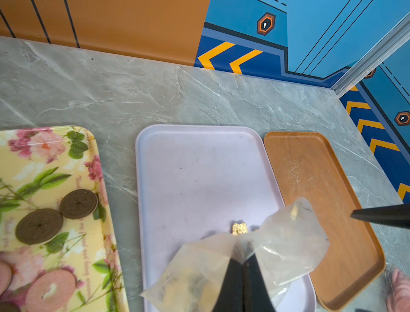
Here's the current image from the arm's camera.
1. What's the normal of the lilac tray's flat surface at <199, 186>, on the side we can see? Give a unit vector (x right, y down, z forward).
(0.27, -0.45, -0.85)
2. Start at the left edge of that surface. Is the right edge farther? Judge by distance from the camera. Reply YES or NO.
YES
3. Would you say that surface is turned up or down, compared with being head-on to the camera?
up
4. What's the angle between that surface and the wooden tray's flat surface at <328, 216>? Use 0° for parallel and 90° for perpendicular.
1 deg
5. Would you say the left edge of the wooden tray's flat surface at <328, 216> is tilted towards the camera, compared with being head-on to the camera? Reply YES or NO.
YES
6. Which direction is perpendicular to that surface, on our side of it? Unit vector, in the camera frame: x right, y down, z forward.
(0.26, -0.45, -0.86)
